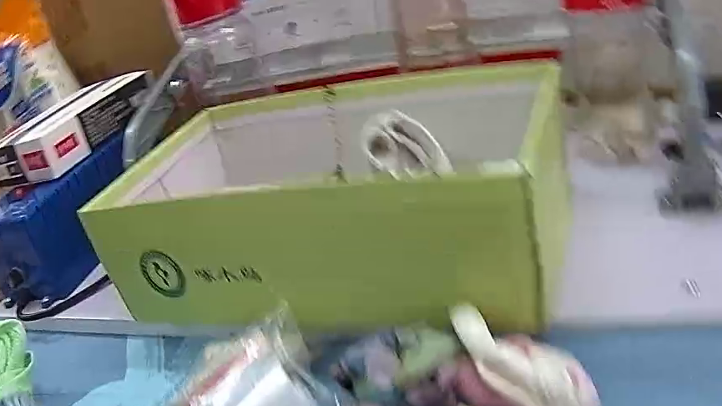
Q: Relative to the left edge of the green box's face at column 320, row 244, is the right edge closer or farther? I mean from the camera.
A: closer
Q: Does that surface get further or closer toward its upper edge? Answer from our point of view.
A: closer
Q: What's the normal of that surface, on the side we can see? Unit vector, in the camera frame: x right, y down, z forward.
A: [-0.36, 0.50, -0.79]
